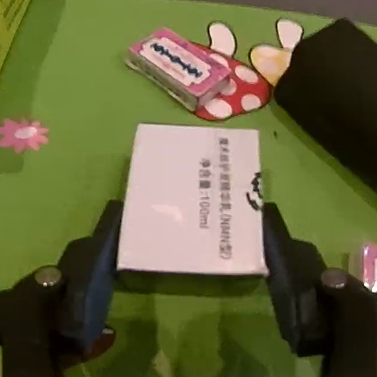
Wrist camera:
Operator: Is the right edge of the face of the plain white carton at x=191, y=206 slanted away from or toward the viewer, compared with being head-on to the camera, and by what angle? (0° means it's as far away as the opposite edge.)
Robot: away by 3°
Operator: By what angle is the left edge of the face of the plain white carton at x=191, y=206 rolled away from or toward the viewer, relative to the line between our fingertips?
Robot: toward by 2°
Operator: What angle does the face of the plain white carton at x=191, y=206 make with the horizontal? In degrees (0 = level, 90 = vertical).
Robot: 4°
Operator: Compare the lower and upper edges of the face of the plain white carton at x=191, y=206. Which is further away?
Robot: upper
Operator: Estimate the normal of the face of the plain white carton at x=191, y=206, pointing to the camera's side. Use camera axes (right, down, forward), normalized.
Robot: x=0.05, y=-0.46, z=-0.89
